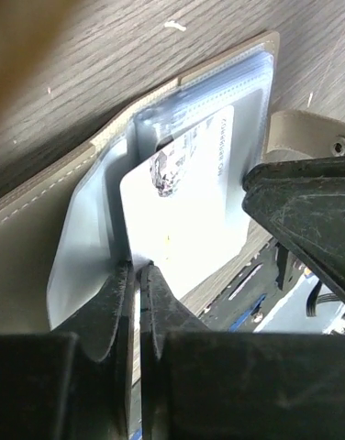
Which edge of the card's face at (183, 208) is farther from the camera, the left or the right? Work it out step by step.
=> Normal (right, down, forward): x=0.71, y=0.45, z=-0.54
Result: Right.
